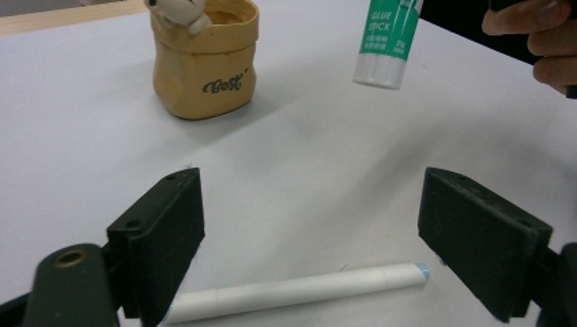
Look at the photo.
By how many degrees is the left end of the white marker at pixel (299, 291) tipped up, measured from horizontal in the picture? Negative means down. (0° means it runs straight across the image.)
-8
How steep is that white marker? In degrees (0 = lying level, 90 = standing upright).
2°.
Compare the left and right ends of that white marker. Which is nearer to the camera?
The left end.
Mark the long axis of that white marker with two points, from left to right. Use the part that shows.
(165, 310) and (429, 271)
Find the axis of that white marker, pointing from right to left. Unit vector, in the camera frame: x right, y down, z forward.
(-0.98, 0.06, -0.19)
